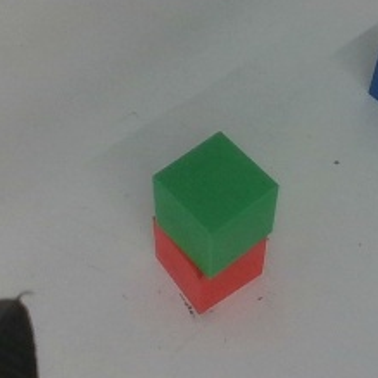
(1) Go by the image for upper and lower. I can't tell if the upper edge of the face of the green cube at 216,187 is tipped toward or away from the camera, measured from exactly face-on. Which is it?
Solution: Away from the camera.
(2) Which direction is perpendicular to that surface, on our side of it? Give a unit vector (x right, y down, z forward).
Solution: [-0.04, -0.49, -0.87]
